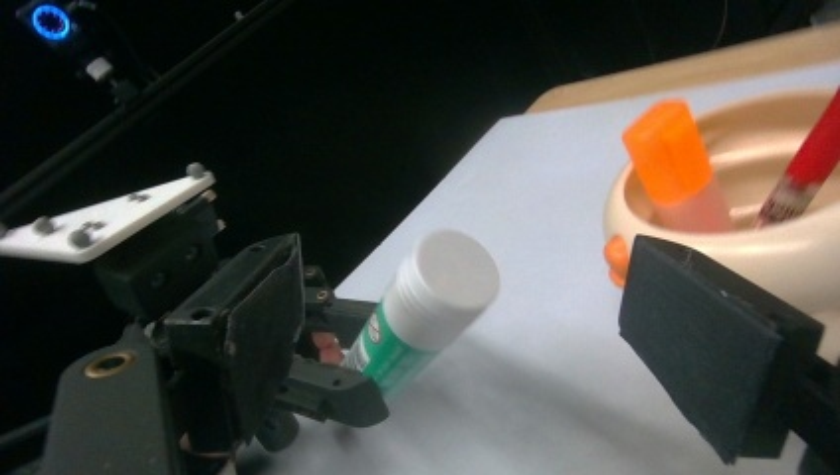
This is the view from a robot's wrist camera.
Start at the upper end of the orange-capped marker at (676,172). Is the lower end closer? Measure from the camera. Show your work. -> Ends: lower (707,237); upper (646,109)
Axis, upper to lower (right, down, forward): [0.58, 0.75, 0.33]
Result: no
